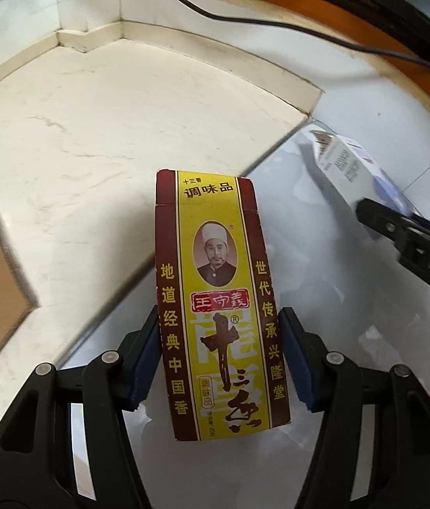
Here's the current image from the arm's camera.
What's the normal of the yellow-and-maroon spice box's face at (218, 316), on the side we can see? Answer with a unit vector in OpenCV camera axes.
(0.15, -0.32, -0.94)
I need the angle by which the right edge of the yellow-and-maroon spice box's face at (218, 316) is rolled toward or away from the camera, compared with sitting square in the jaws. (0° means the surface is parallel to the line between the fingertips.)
Away from the camera by 10 degrees
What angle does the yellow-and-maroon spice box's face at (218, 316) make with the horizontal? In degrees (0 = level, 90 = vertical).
3 degrees
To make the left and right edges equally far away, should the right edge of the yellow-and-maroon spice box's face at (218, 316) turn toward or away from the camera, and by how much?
Turn it toward the camera by 9 degrees
